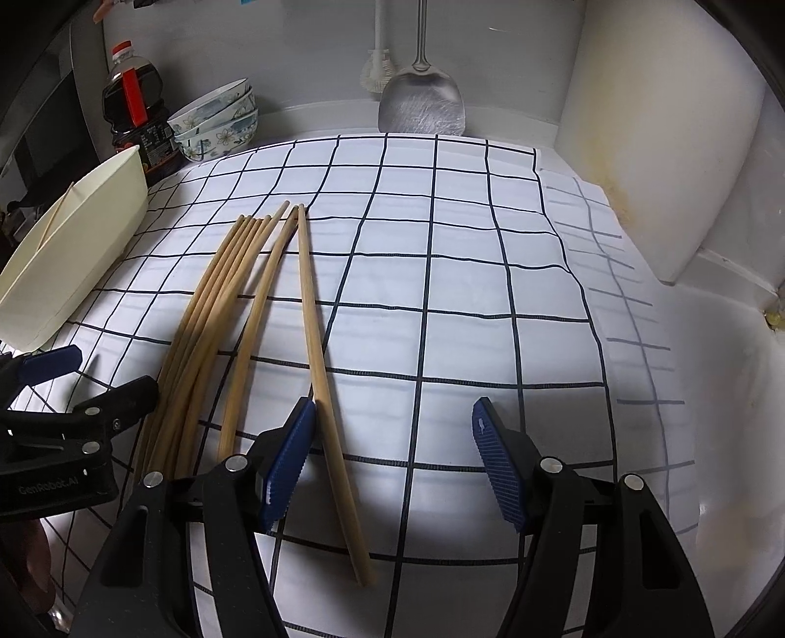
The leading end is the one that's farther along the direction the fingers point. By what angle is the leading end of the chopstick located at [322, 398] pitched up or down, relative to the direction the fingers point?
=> up by 40 degrees
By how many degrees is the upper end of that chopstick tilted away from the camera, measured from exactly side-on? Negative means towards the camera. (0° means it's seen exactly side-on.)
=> 39
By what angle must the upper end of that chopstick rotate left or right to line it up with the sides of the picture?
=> turn it right by 10 degrees
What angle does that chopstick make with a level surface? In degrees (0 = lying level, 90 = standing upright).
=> 1 degree
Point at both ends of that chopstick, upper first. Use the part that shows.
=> [300, 204] and [368, 585]
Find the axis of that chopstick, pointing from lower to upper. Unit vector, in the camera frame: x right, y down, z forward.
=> (-0.26, -0.76, 0.59)
